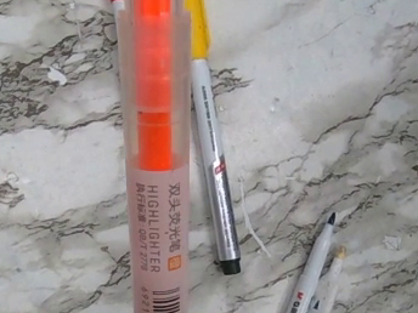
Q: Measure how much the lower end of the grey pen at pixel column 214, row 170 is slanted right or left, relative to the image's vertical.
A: right by 9°
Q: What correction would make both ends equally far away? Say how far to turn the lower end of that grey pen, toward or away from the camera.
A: turn it away from the camera by 4°
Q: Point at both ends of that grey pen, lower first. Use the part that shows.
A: column 231, row 274 and column 196, row 58
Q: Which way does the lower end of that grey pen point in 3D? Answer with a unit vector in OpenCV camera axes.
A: x=0.16, y=0.98, z=-0.09
